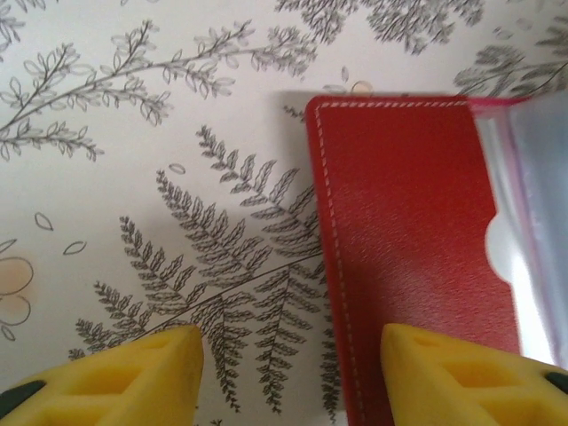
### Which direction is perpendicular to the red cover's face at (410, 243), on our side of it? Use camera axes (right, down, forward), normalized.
(0.10, -0.16, -0.98)

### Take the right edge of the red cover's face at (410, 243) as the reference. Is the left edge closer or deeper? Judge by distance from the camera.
Closer.

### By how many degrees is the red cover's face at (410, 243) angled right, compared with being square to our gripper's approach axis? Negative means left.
8

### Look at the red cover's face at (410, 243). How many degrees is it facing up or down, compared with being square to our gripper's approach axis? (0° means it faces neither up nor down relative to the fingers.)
35° up.

